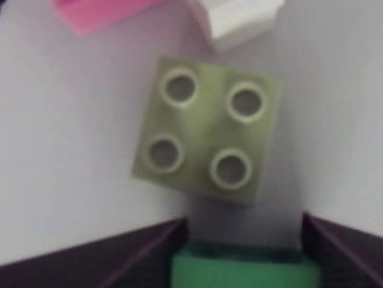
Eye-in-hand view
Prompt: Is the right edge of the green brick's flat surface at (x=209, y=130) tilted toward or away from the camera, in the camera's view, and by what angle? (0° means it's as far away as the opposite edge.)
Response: toward by 4°

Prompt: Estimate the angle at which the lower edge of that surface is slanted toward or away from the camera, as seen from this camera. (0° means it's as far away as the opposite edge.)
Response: toward by 9°

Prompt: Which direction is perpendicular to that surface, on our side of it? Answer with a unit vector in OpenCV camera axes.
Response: (-0.12, -0.13, -0.98)

